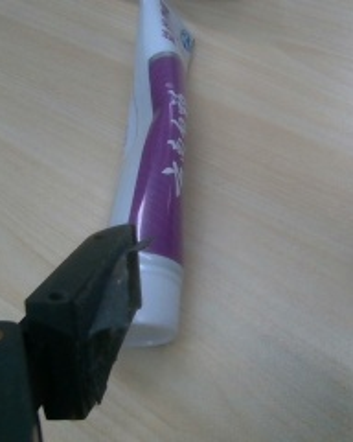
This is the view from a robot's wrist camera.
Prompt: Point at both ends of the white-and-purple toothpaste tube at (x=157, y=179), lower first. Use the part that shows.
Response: (x=156, y=344) and (x=159, y=0)

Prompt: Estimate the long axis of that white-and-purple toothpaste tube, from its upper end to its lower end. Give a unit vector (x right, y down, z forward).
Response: (0.02, 0.86, -0.51)

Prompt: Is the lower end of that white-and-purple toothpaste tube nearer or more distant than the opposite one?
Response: nearer

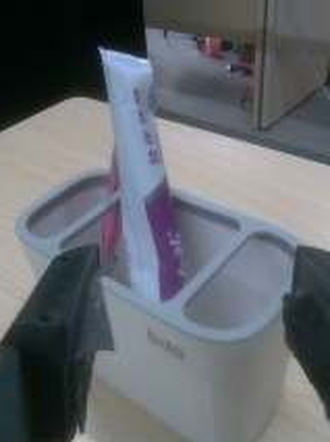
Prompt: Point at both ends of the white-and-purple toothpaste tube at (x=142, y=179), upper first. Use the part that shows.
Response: (x=123, y=47) and (x=159, y=300)

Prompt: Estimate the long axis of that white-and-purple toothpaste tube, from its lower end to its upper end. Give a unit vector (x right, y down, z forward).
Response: (-0.13, -0.97, -0.19)

